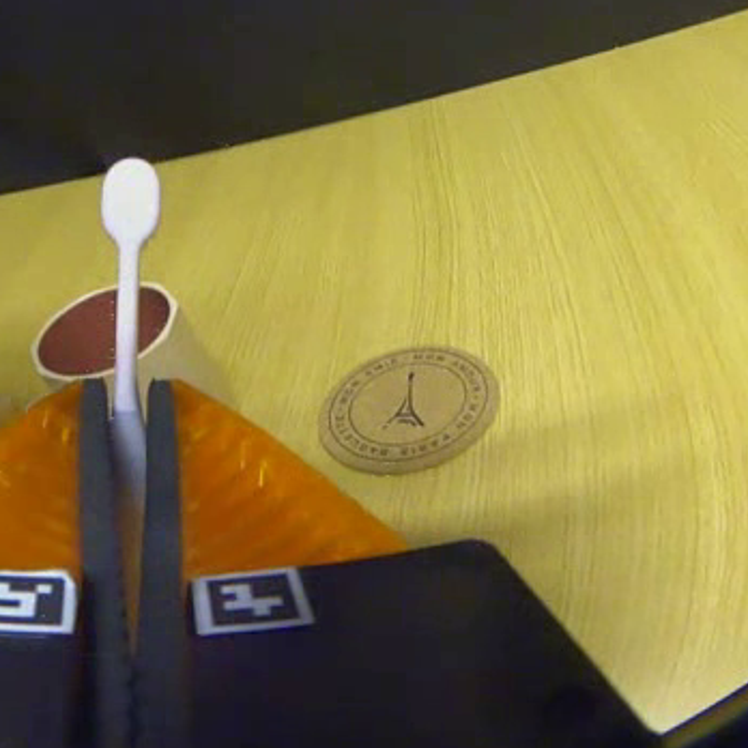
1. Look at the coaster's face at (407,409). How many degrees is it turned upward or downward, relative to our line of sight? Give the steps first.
Normal (right, down, forward): x=-0.24, y=-0.64, z=-0.73
Result: 38° up.
